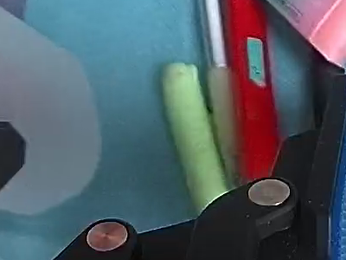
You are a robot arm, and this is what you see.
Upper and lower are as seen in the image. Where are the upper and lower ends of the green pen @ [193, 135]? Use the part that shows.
[175, 62] and [215, 208]
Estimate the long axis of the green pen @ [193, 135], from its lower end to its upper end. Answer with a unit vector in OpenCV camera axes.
[-0.20, -0.90, 0.39]
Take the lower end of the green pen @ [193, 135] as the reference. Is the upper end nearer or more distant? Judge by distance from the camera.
More distant.
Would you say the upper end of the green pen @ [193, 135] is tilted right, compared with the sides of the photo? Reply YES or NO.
NO
